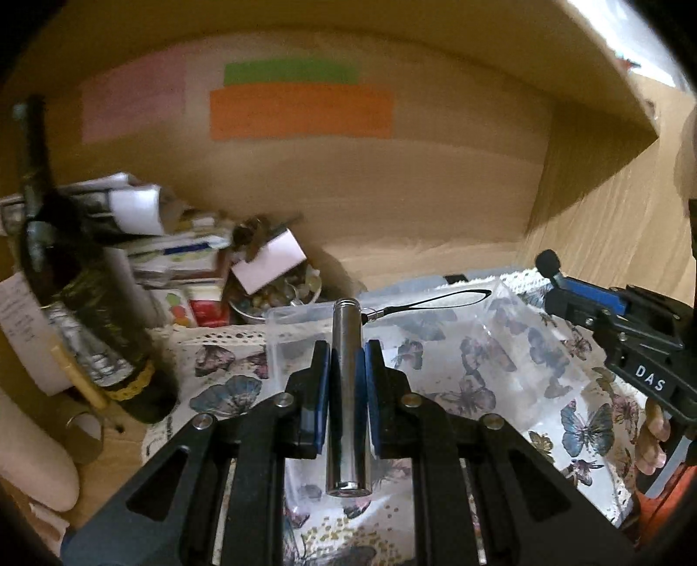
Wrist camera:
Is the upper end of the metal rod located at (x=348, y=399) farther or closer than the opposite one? Farther
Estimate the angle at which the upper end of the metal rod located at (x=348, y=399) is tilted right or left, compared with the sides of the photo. 1° left
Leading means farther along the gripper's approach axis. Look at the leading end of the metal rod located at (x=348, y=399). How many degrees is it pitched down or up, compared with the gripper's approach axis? 21° up
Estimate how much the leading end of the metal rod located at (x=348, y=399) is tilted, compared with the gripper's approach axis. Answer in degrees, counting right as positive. 0
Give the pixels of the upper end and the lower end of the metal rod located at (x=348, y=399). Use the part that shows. (x=347, y=298) and (x=349, y=497)
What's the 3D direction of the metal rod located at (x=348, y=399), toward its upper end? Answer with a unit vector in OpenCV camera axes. [-0.01, -0.59, 0.81]
